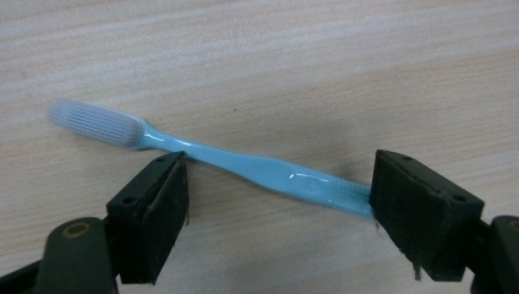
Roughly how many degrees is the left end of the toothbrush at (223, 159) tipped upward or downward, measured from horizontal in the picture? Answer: Up by 16°
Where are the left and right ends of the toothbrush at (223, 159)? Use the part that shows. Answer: (49, 108) and (375, 203)
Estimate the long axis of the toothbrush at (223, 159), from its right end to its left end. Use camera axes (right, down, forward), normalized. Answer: [-0.95, -0.29, -0.13]
